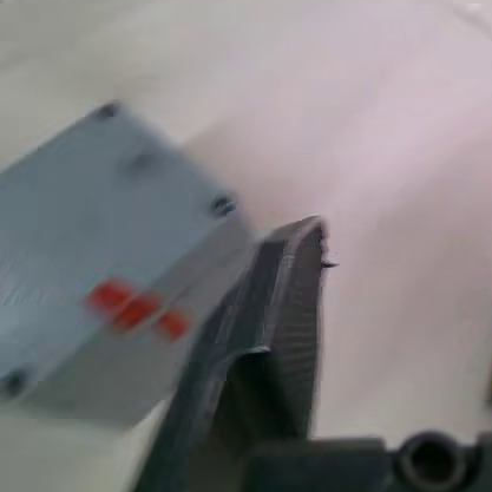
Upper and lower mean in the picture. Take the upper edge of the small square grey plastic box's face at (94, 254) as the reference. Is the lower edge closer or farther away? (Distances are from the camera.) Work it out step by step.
Normal (right, down, forward): [-0.12, -0.42, -0.90]
Result: closer

